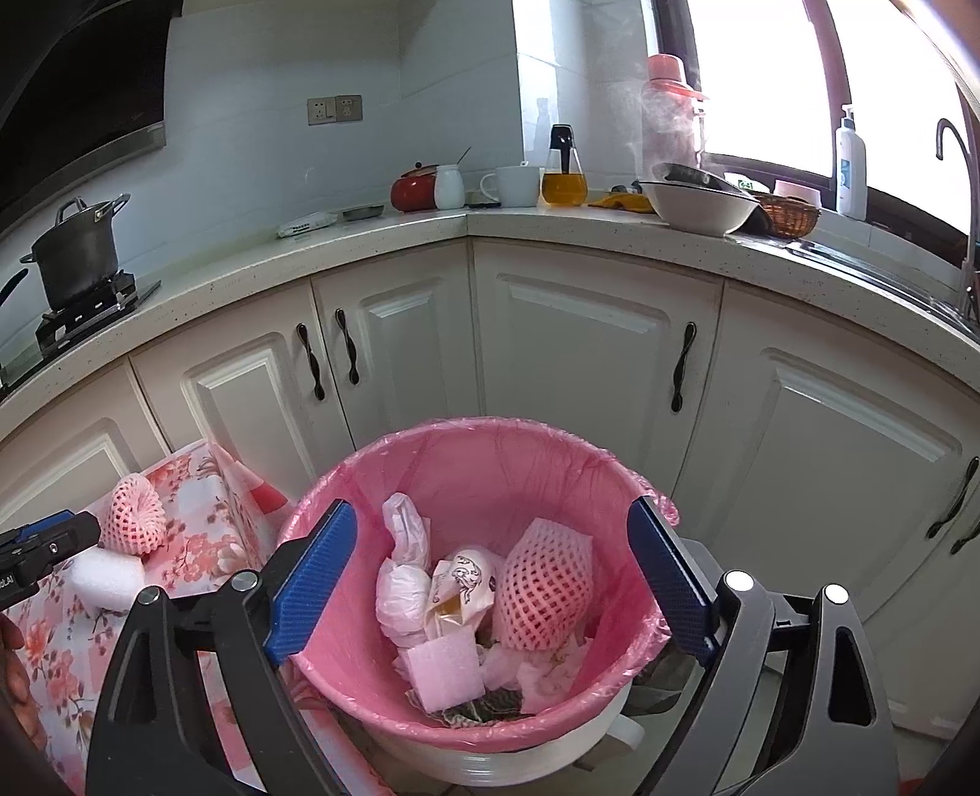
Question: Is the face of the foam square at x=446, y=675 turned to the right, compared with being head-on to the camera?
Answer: Yes

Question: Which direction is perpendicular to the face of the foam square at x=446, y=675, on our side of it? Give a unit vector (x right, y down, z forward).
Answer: [0.40, -0.21, -0.89]

